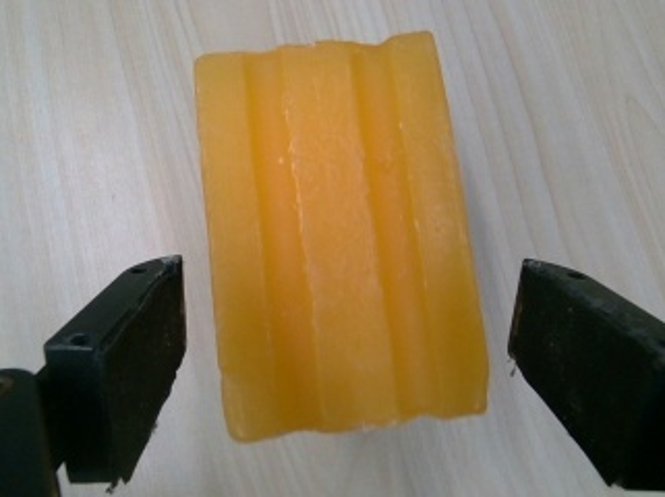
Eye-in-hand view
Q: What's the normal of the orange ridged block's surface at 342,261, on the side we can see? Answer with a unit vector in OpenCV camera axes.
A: [0.05, -0.14, -0.99]
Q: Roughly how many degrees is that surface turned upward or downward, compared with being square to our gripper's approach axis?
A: 25° up
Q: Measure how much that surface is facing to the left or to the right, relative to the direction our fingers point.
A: 1° left
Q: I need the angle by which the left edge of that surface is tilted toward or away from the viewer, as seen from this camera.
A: 4° toward
